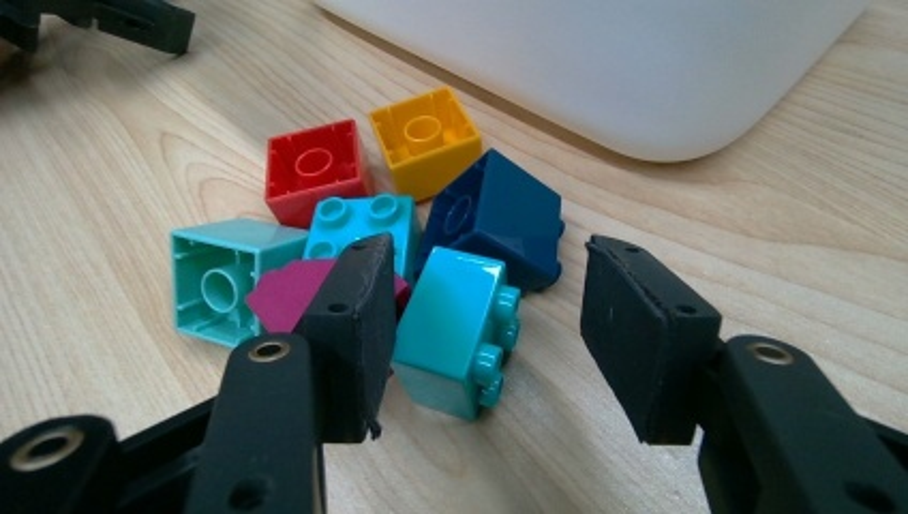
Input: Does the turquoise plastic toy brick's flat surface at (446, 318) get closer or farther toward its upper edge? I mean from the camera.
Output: Farther
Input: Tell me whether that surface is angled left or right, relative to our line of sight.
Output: Left
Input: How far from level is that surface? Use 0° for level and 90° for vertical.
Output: 2°
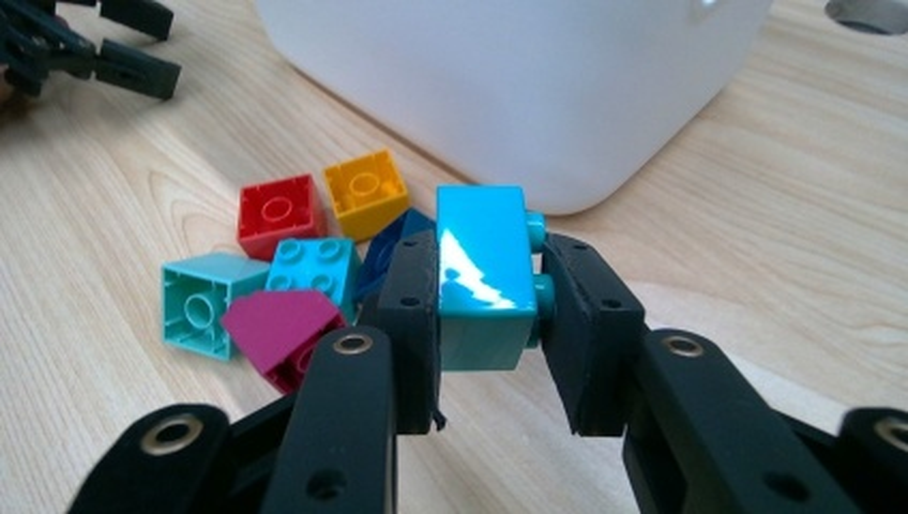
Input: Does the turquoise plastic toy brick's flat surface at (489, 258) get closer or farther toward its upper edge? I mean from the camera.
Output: Farther
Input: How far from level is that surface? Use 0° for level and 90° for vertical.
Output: 2°
